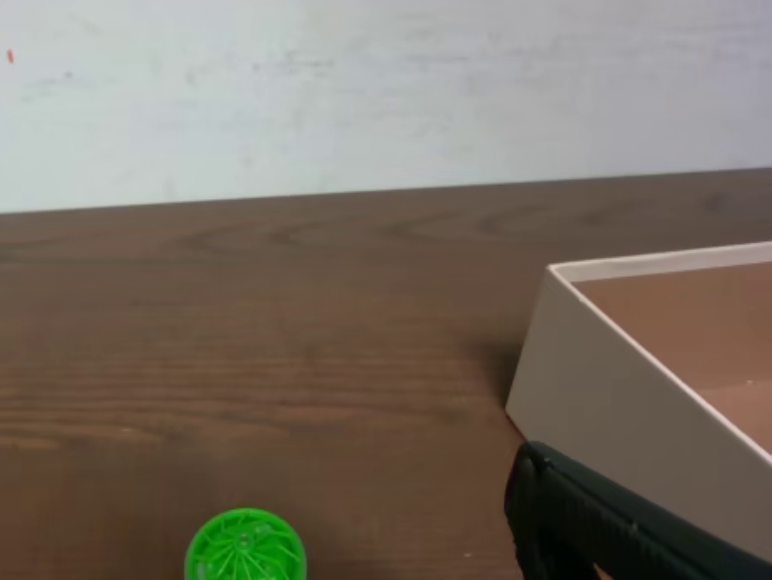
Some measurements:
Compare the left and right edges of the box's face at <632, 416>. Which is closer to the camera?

right

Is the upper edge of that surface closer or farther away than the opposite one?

closer

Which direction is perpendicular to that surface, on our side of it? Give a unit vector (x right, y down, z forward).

(-0.95, 0.11, -0.30)

